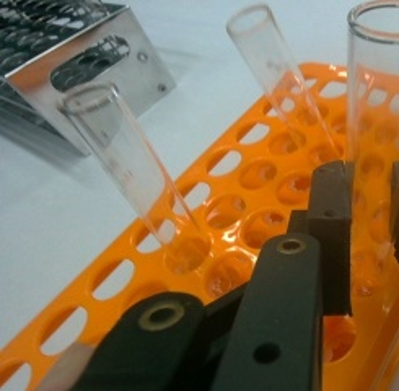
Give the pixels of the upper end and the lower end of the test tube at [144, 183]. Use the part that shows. [80, 86] and [199, 266]
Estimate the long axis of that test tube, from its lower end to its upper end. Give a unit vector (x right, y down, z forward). (-0.30, -0.64, -0.70)
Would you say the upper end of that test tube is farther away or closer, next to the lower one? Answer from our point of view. Closer
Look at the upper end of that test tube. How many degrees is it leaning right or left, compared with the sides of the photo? 33 degrees left
